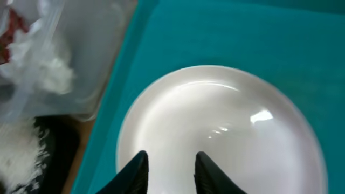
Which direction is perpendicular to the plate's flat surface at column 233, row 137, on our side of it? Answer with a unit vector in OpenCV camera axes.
(-0.34, -0.10, -0.94)
